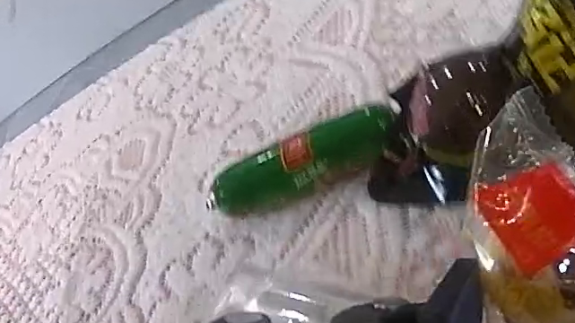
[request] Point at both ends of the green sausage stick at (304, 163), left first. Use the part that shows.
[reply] (210, 205) and (400, 121)
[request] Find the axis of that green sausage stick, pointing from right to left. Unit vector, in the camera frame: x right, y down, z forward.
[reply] (-0.82, 0.36, 0.44)
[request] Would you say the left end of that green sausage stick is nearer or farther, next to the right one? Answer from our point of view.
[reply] Farther
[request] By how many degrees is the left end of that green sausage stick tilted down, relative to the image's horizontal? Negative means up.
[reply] 24
